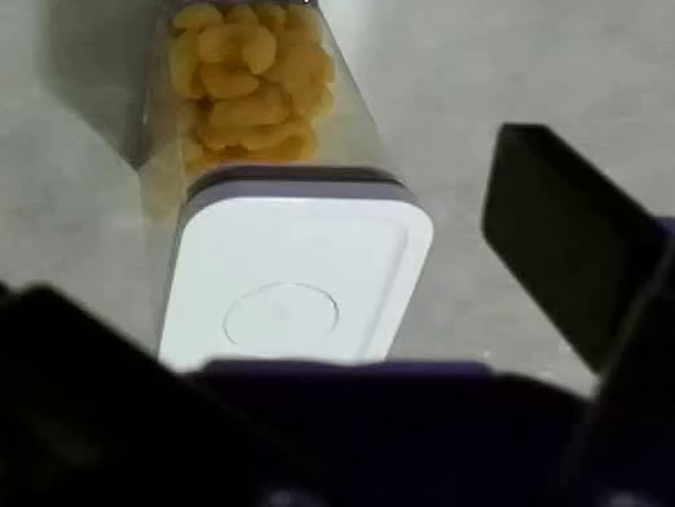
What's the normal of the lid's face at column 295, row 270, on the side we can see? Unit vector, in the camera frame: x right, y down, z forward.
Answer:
x=0.22, y=0.75, z=-0.62
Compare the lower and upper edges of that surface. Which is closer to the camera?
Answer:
the upper edge
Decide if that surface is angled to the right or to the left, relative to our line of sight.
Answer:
to the right
